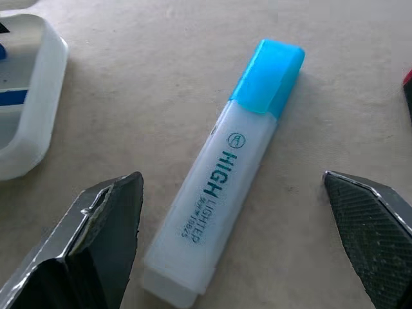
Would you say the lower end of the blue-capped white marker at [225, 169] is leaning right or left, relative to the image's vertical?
left
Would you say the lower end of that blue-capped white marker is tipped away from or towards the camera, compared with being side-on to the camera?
towards the camera
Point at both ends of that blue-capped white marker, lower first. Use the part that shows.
[162, 299] and [285, 41]
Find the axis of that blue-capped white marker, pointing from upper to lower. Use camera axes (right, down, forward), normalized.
[-0.43, 0.84, -0.33]
